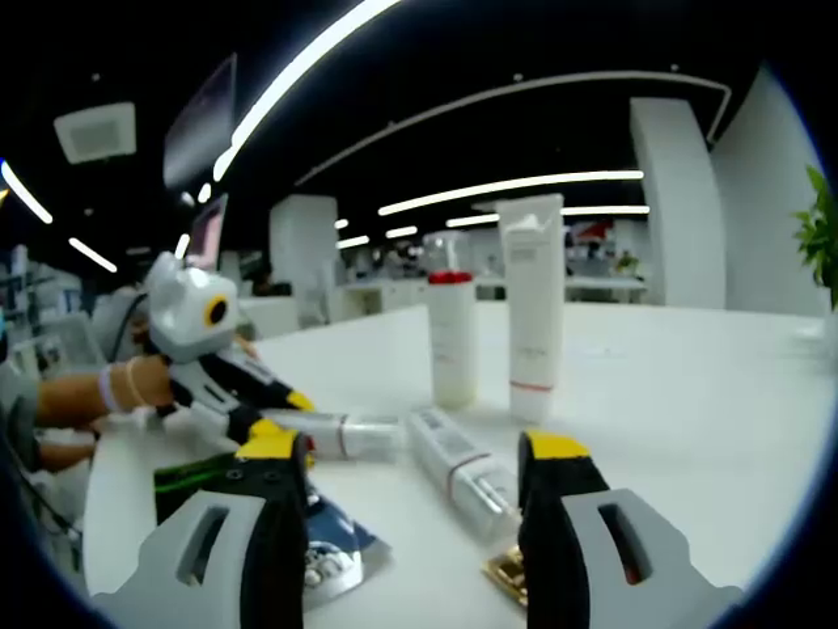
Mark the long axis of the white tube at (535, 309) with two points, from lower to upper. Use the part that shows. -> (530, 422) and (527, 197)
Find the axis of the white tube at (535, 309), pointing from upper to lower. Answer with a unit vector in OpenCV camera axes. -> x=0.06, y=0.99, z=0.10
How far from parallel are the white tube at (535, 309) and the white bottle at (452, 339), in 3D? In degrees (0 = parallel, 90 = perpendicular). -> 3 degrees
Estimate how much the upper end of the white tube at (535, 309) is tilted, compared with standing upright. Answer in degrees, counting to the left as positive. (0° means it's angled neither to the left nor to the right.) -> 1
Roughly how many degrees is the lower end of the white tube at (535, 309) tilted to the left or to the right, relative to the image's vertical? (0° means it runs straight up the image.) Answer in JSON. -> {"direction": "right", "degrees": 1}
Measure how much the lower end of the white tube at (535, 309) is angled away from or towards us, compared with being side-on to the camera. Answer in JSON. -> {"direction": "away", "degrees": 7}
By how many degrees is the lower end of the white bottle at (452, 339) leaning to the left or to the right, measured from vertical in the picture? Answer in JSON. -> {"direction": "right", "degrees": 3}
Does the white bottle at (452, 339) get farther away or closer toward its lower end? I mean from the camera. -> farther away
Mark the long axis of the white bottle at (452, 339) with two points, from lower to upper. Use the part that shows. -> (454, 408) and (448, 271)
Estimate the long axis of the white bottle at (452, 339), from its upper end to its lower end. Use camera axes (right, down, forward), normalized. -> x=0.07, y=0.99, z=0.15
